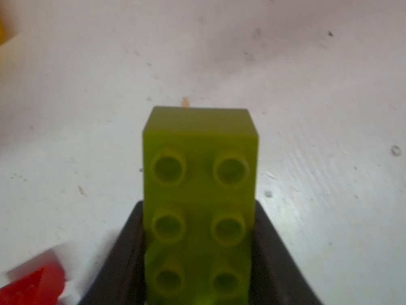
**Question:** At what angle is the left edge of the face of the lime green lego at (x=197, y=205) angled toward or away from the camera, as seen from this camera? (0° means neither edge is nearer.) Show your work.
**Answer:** Normal (right, down, forward): [0.02, 0.43, -0.90]
Result: 0 degrees

